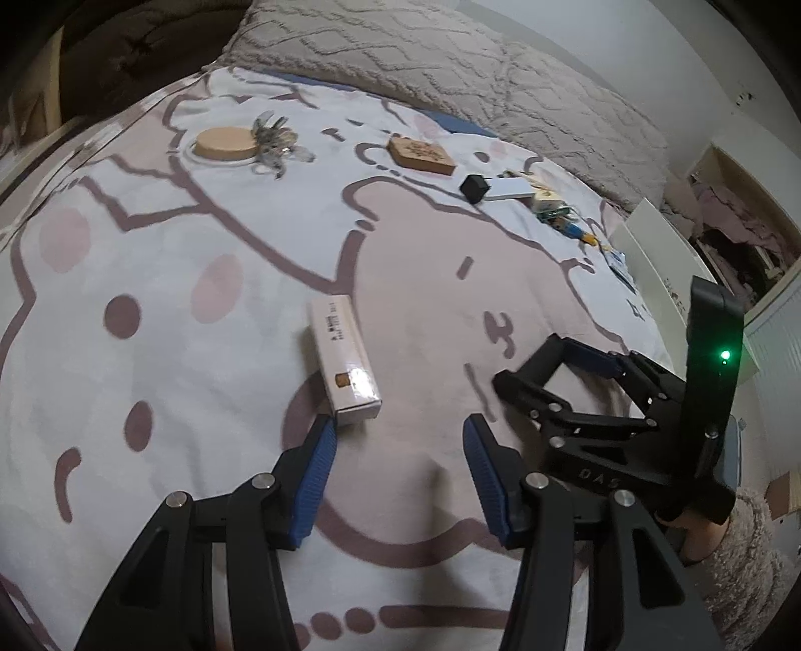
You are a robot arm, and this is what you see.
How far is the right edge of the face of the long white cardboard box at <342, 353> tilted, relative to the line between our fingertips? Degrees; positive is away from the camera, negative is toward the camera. 7
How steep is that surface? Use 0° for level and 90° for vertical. 12 degrees
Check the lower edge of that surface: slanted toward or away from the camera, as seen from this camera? toward the camera
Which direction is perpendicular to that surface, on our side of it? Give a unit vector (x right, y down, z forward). [0.15, -0.62, -0.77]
